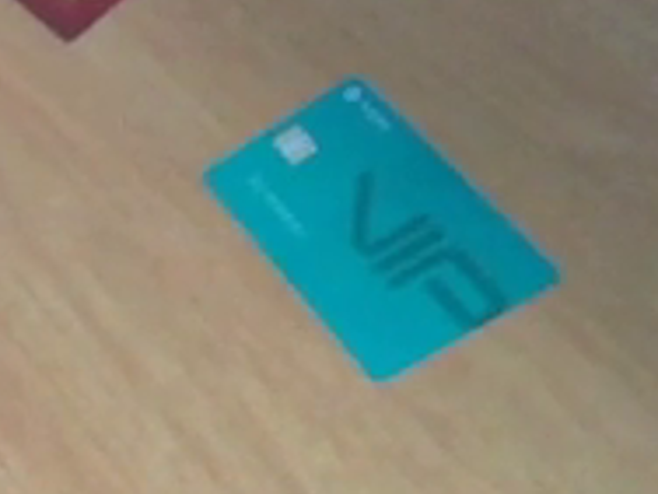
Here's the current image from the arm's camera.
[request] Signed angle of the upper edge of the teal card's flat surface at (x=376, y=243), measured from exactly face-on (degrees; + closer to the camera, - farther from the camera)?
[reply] -26
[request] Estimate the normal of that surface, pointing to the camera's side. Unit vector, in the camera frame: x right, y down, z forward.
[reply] x=-0.12, y=-0.43, z=-0.89
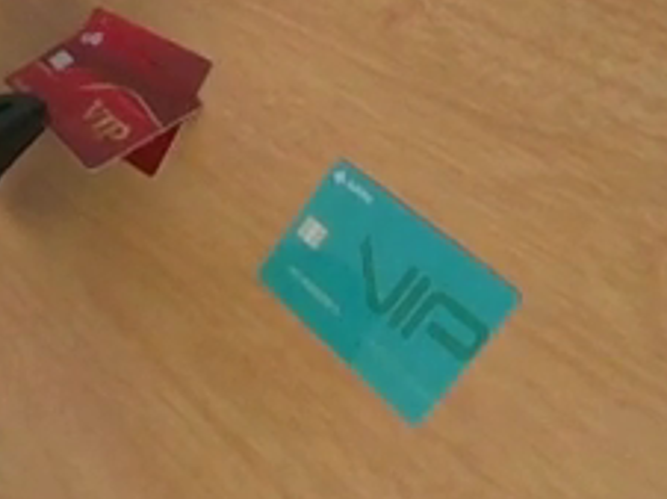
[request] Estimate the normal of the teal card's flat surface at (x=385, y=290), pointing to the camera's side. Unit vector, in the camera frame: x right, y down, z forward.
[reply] x=-0.55, y=-0.21, z=-0.81
